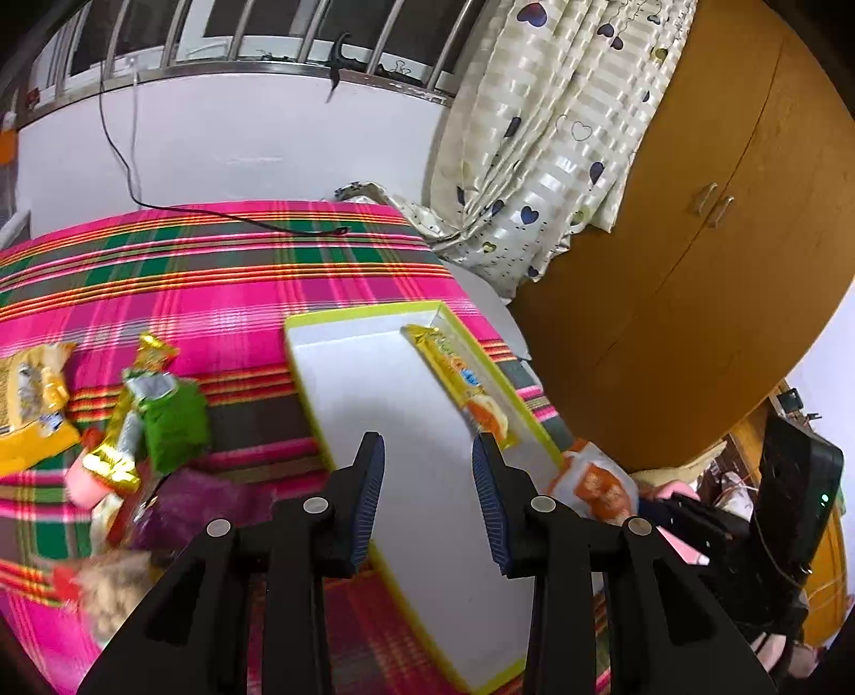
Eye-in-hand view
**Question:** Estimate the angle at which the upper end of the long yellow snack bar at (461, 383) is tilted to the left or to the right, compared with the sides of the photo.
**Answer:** Left by 38 degrees

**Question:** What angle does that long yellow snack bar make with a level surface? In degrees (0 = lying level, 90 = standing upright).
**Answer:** 2 degrees

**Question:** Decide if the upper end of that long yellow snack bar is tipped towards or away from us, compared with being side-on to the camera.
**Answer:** Away

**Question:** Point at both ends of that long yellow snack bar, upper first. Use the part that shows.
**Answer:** (412, 320) and (511, 446)

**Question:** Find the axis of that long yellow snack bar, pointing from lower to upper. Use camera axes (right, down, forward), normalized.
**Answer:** [-0.53, -0.68, 0.50]

